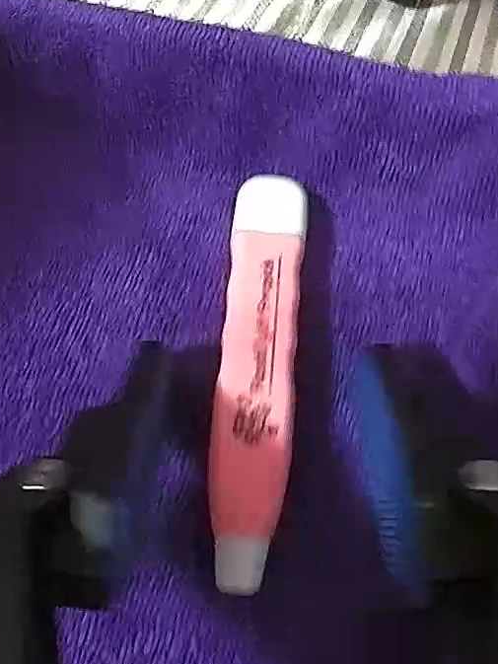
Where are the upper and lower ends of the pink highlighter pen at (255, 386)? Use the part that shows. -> (271, 175) and (239, 595)
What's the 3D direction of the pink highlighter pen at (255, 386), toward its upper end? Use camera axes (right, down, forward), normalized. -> (0.08, -0.97, 0.24)
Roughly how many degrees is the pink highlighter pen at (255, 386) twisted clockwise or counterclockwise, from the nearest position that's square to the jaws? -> 5 degrees clockwise.
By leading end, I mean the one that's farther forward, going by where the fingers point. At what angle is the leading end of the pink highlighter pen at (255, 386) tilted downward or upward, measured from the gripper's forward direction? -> 49 degrees upward.
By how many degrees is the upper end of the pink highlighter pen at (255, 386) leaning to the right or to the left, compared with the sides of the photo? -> 4 degrees to the right.
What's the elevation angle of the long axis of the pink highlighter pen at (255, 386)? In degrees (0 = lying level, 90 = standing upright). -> 1 degree.
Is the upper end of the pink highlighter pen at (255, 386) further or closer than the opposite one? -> Further.
